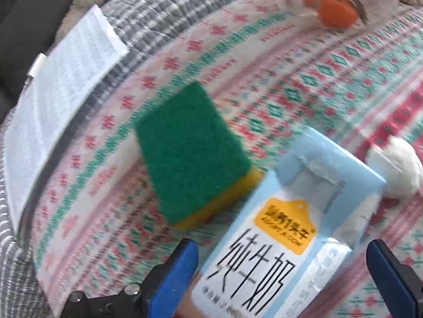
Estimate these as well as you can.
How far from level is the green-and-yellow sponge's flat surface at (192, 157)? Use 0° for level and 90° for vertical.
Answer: 2 degrees
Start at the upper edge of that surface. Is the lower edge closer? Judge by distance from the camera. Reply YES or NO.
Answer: YES
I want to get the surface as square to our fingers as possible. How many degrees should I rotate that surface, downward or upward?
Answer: turn it downward by 32 degrees
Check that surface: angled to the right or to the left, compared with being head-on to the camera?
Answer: to the left
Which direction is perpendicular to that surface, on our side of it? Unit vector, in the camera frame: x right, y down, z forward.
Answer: [-0.37, -0.38, -0.85]
